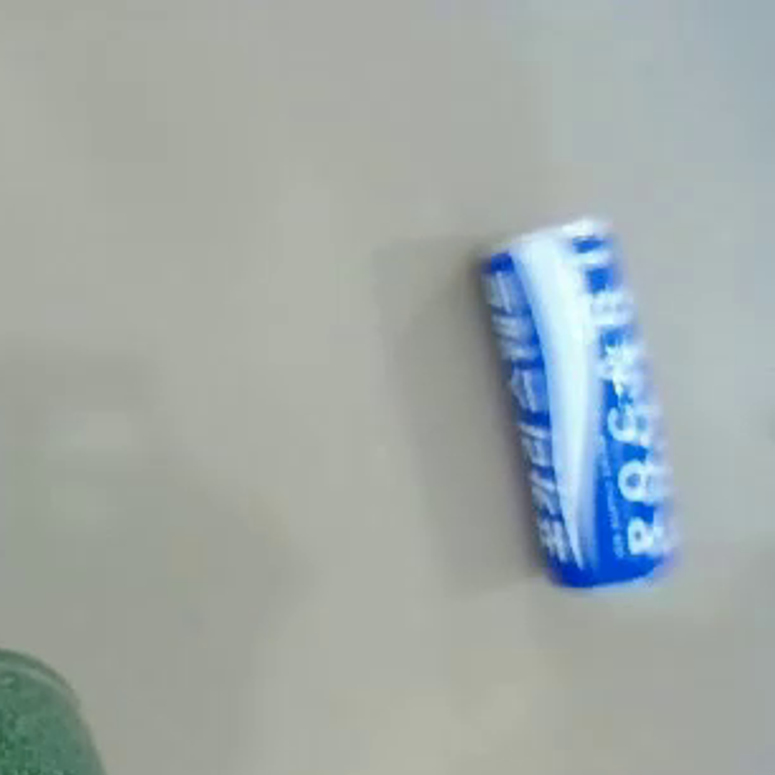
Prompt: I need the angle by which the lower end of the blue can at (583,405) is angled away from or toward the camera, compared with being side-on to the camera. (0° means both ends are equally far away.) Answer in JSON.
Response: {"direction": "away", "degrees": 6}

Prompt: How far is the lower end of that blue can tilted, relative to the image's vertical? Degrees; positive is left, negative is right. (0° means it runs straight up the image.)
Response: -12

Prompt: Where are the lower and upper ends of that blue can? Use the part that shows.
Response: (613,584) and (536,230)

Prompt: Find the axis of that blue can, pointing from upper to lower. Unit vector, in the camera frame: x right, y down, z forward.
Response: [0.24, 0.97, 0.04]

